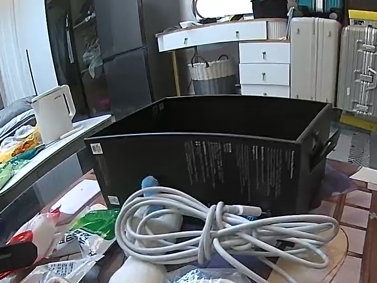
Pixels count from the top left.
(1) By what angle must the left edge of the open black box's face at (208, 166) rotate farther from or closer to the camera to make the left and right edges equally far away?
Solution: Turn it 31° closer to the camera
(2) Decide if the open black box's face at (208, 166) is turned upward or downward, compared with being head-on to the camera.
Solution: Down
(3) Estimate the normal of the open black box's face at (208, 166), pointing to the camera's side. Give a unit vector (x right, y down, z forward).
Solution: [-0.53, 0.35, -0.78]
